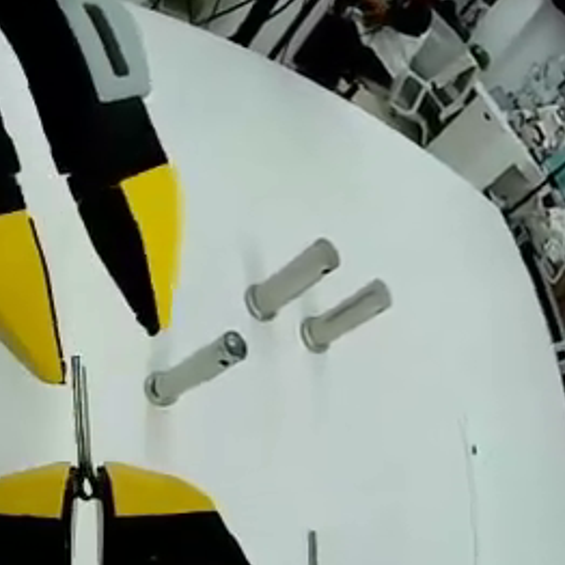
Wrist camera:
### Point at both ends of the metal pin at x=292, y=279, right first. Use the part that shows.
x=334, y=247 and x=249, y=311

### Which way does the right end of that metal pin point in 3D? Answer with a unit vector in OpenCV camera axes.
x=0.65, y=-0.47, z=-0.60

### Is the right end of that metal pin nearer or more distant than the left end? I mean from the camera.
nearer

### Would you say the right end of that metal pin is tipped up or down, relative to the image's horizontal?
up

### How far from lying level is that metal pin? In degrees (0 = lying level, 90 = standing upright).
89°

